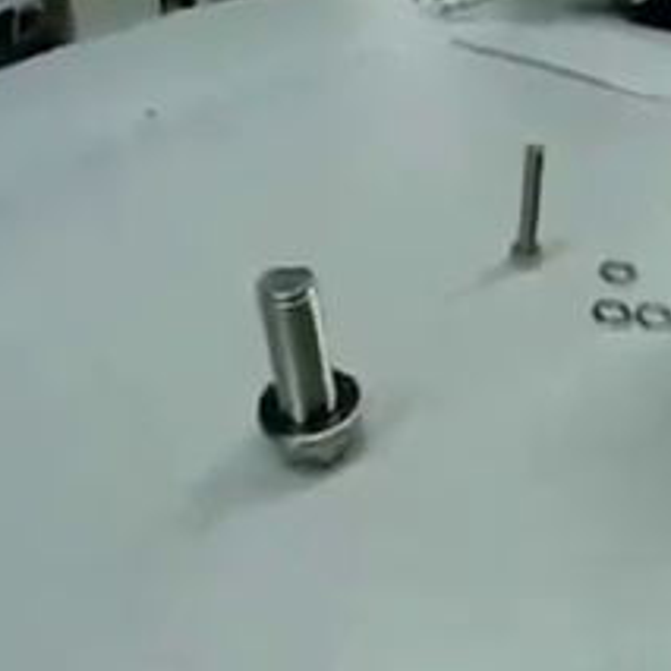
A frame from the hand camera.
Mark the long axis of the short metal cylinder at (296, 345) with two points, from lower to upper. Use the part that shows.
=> (313, 423) and (281, 267)
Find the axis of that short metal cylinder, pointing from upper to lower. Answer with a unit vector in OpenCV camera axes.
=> [0.13, 0.81, 0.58]
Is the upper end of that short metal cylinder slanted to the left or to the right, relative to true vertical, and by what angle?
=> 1 degree left
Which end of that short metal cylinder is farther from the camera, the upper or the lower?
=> lower
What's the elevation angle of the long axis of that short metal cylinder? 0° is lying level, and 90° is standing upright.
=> 87 degrees
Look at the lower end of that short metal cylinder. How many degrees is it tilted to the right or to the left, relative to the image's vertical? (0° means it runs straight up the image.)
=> 11 degrees right
